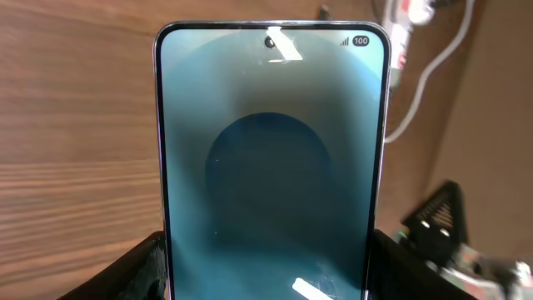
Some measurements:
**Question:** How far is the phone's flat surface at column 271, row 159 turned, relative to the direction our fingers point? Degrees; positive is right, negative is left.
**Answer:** -1

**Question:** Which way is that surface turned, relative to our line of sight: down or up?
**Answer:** Down

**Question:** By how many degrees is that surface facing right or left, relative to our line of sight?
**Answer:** 0 degrees

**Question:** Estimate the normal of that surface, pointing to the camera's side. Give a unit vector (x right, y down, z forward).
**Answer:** (-0.01, 0.20, -0.98)

